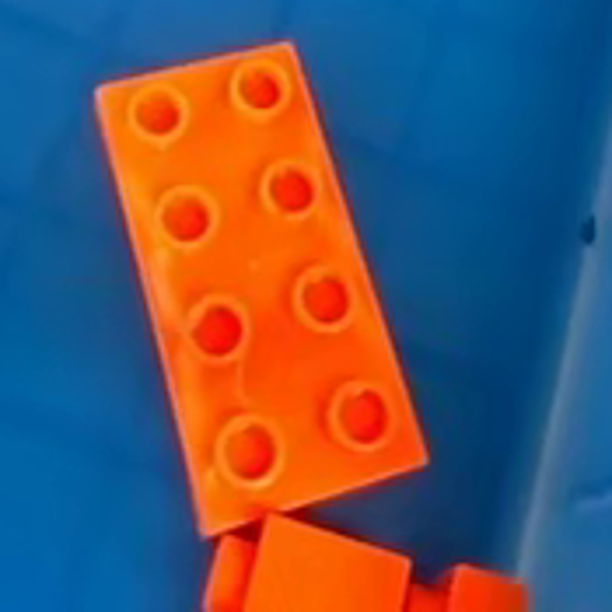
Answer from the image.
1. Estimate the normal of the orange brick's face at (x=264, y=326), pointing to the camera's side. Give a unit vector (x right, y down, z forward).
[0.06, -0.24, -0.97]
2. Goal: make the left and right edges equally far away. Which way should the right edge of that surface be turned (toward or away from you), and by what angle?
turn it 2° toward me
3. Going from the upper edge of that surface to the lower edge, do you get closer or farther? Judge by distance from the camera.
closer
